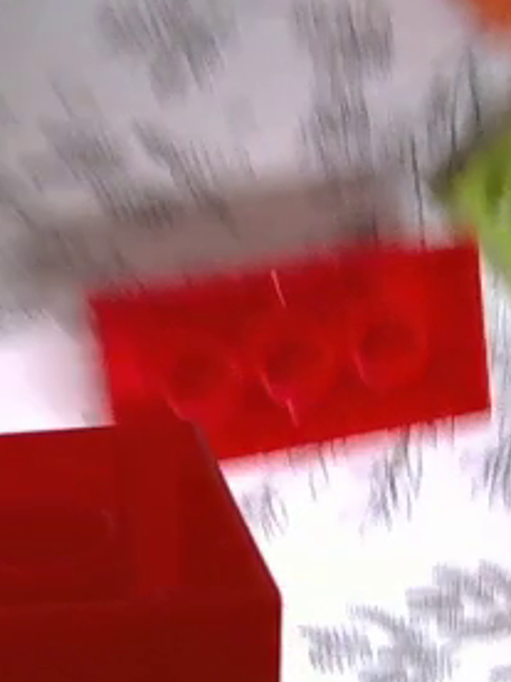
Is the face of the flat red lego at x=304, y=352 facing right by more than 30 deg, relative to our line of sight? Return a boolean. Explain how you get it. Normal (right, down, forward): [0.30, 0.13, -0.95]
Result: False
